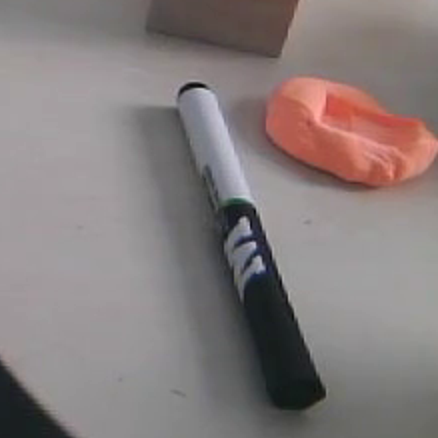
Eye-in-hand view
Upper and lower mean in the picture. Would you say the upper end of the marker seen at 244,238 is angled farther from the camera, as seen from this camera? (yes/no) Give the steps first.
Ends: upper 191,82; lower 302,409
Axis, lower to upper (right, down, forward): (-0.20, -0.71, 0.67)
Result: yes

